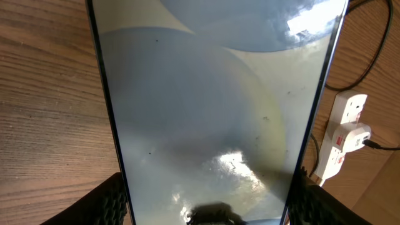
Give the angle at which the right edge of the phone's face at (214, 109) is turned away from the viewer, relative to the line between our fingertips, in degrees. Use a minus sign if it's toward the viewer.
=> -1
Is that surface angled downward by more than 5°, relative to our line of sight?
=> yes
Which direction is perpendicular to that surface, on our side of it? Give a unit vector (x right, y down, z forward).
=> (-0.02, 0.37, -0.93)
